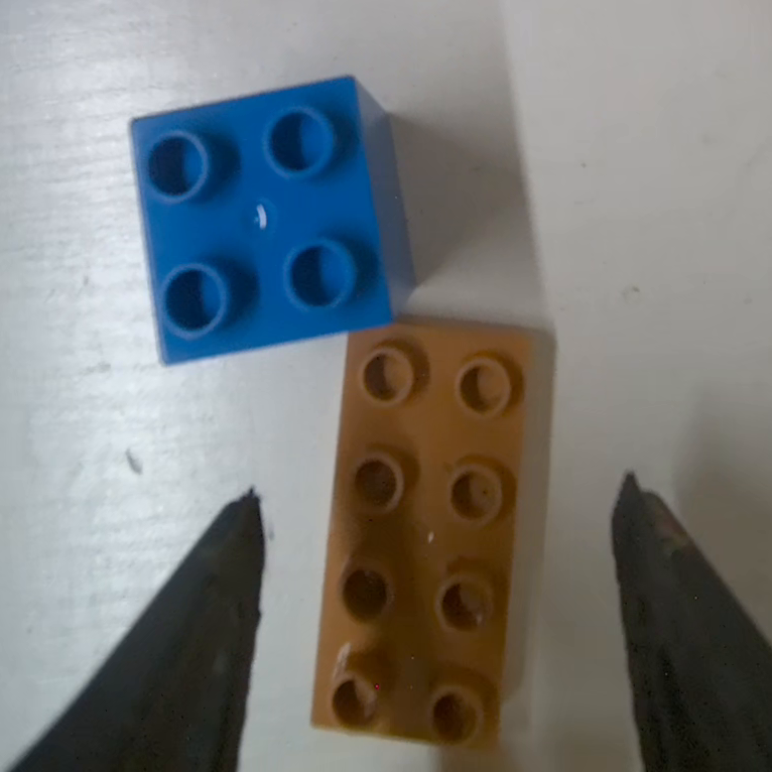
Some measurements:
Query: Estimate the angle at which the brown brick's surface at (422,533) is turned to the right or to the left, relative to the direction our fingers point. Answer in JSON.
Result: {"direction": "left", "degrees": 3}
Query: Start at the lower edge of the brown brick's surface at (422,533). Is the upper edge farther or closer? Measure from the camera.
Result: closer
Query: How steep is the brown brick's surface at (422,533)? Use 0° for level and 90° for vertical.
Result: 4°
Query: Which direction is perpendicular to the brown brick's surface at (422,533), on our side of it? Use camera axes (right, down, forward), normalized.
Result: [-0.09, 0.18, -0.98]
